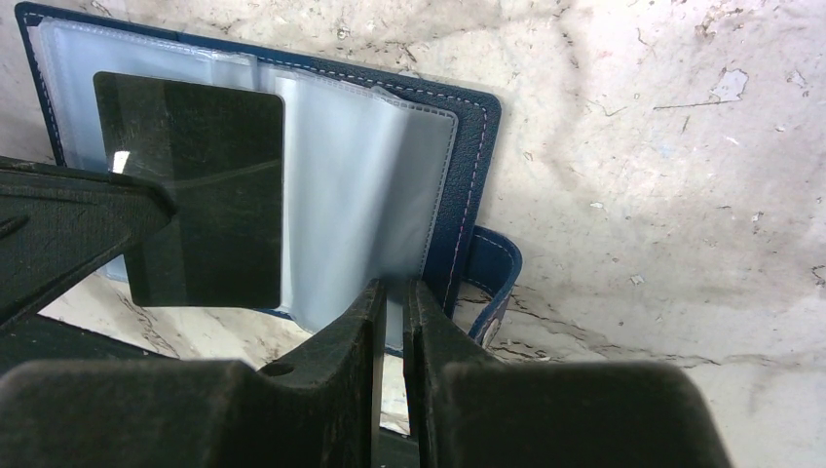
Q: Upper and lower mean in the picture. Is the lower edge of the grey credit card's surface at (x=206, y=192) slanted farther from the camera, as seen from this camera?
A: Yes
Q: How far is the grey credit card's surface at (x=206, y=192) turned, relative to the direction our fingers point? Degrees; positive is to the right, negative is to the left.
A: 5
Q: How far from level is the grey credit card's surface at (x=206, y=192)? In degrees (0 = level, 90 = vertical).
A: 20 deg
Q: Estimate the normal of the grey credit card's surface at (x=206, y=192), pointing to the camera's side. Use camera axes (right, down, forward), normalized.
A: [0.08, 0.47, -0.88]
